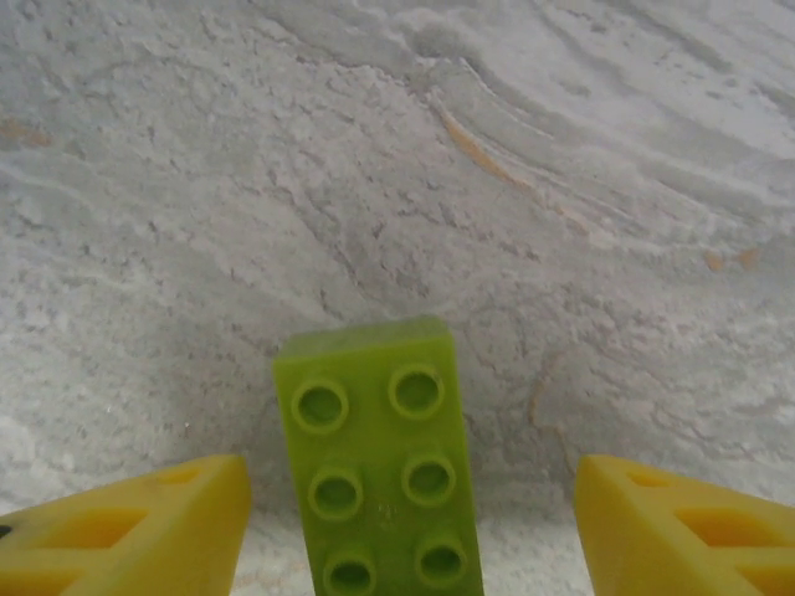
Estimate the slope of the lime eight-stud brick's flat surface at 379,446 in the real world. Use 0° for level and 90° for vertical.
2°

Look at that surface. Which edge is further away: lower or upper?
lower

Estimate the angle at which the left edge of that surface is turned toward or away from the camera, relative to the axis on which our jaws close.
toward by 4°

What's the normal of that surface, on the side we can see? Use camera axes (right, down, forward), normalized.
(0.04, 0.11, -0.99)

